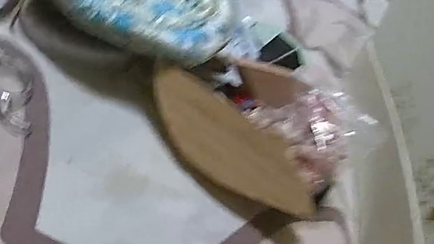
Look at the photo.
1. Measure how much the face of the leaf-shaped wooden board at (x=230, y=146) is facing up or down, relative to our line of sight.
5° up
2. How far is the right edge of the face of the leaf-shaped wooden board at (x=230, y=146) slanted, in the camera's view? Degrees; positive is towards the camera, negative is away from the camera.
7
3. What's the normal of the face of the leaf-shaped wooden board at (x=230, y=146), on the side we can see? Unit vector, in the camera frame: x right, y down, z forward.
[-0.15, -0.14, -0.98]
